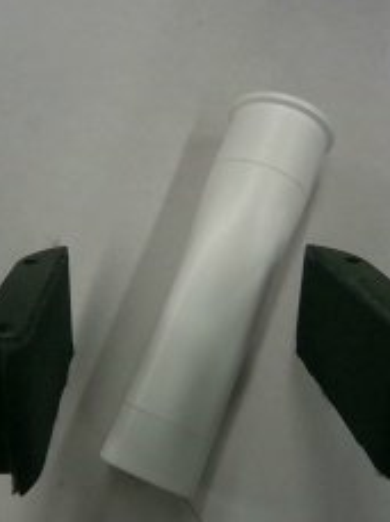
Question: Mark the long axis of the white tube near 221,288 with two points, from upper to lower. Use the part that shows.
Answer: 294,98 and 146,481

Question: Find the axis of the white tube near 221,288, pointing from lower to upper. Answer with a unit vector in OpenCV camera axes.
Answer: [0.36, -0.90, 0.25]

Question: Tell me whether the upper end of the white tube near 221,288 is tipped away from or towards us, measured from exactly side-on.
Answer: Away from us

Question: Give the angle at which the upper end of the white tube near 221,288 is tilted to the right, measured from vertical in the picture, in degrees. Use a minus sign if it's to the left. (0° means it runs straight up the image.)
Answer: 21

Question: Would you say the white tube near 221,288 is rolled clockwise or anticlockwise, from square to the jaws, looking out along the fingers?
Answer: Clockwise

